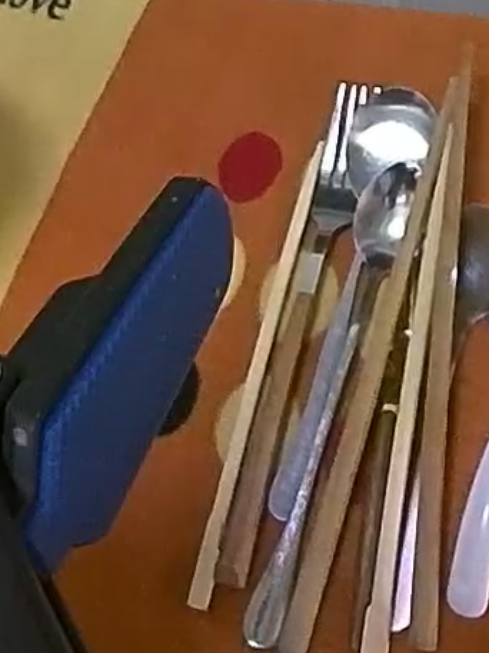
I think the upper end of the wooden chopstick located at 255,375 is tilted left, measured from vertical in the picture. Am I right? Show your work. Ends: upper 323,140; lower 198,609
Result: No.
